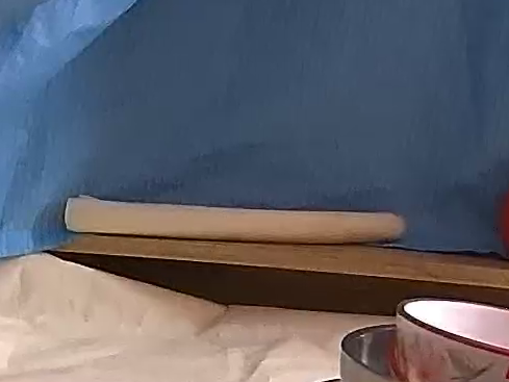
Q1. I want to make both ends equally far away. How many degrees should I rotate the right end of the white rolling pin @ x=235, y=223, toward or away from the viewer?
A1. turn it 5 degrees toward the viewer

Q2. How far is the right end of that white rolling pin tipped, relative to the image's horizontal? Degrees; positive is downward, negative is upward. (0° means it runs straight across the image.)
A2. 3

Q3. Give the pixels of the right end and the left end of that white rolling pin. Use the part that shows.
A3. x=405, y=233 and x=64, y=218

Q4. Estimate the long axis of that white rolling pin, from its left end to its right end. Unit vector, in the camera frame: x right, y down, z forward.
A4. (0.99, 0.05, 0.11)

